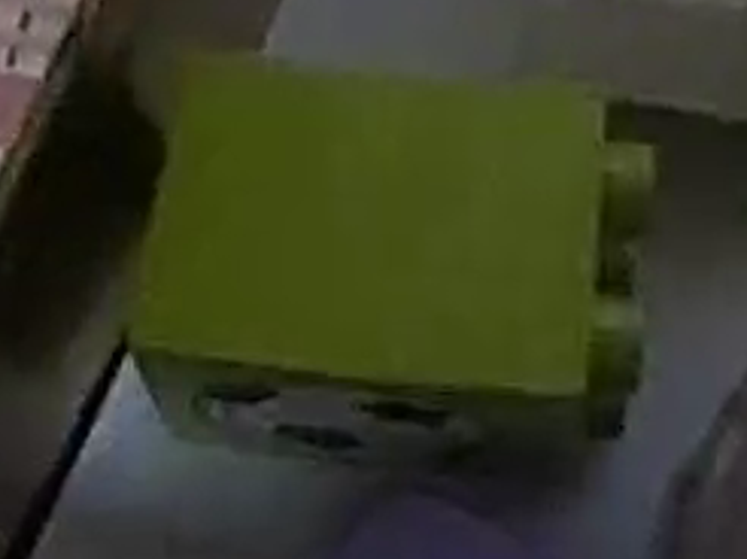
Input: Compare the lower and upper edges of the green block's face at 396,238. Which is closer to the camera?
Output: The lower edge
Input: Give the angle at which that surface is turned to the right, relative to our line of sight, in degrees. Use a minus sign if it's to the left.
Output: -4
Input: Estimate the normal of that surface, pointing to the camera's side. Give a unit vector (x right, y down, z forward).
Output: (-0.08, -0.25, -0.96)
